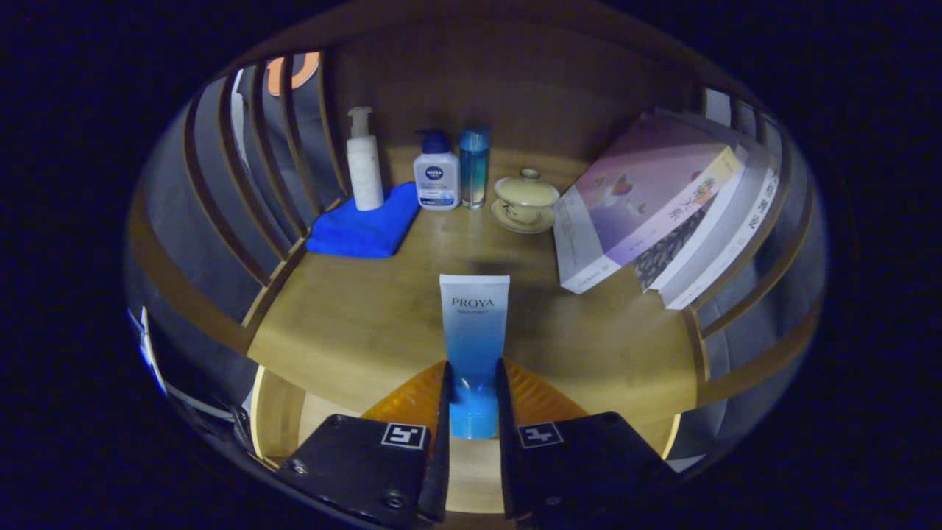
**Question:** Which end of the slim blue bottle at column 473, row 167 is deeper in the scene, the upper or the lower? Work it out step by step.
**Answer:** Ends: upper column 474, row 126; lower column 473, row 208
Axis, lower to upper (right, down, forward): x=0.00, y=-0.60, z=-0.80
Result: Lower

